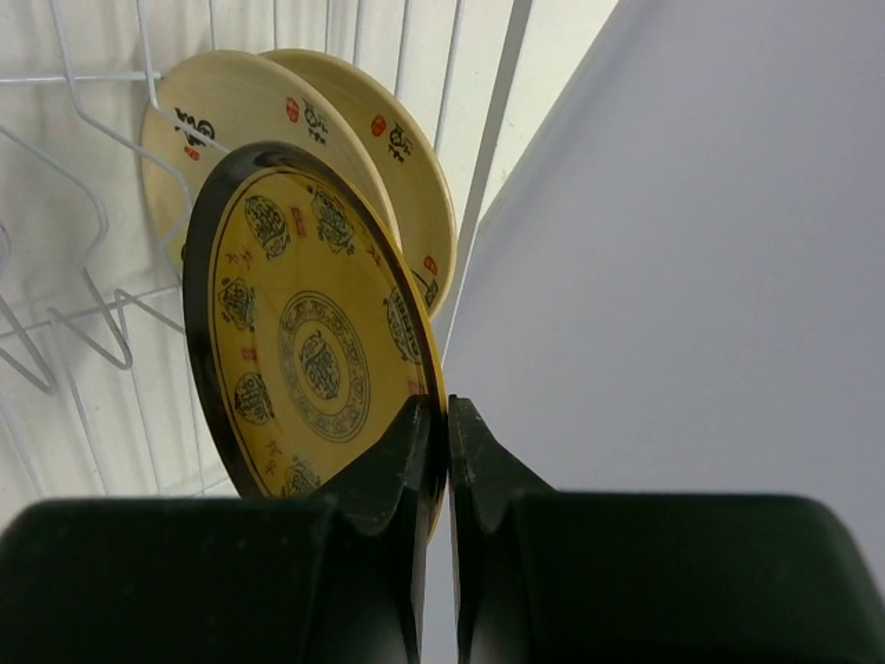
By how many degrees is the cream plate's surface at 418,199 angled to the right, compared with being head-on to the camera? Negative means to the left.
-27

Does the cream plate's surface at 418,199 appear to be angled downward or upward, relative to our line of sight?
down

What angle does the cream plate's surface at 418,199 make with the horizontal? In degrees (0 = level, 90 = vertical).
70°

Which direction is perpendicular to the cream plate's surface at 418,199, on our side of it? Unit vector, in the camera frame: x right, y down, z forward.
(-0.40, 0.46, -0.79)

